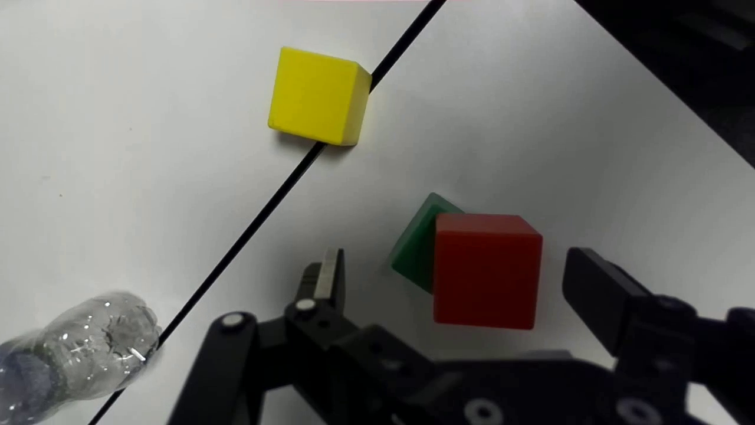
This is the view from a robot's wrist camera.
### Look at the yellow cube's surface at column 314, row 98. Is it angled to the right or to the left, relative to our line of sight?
left

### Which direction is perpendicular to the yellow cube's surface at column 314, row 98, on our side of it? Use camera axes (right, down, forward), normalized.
x=-0.13, y=0.18, z=-0.98

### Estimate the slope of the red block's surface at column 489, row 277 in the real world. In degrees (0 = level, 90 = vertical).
2°

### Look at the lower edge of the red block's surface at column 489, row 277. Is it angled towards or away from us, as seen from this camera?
away

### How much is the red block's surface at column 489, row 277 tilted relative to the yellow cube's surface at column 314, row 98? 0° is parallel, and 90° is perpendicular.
3°

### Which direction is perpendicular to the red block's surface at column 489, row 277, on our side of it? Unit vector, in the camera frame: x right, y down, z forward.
x=-0.14, y=0.23, z=-0.96

